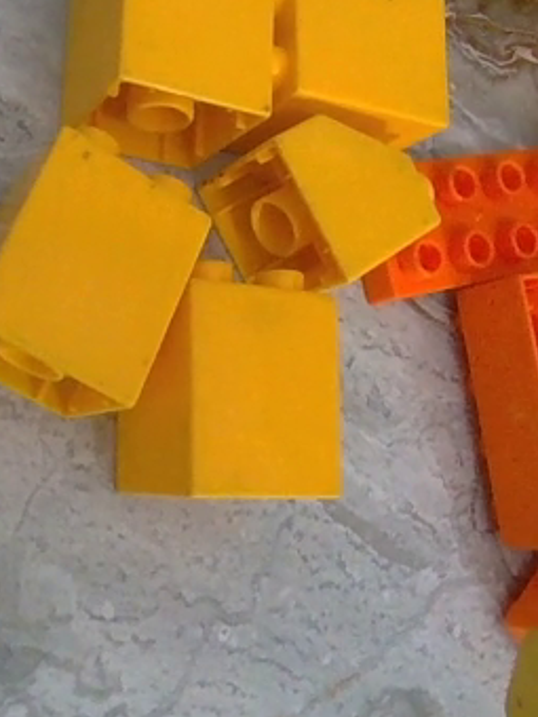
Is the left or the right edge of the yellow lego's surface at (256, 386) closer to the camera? Left
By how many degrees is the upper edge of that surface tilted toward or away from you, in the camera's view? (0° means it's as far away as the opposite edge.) 6° away
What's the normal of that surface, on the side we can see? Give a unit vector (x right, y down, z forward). x=0.55, y=-0.11, z=-0.82
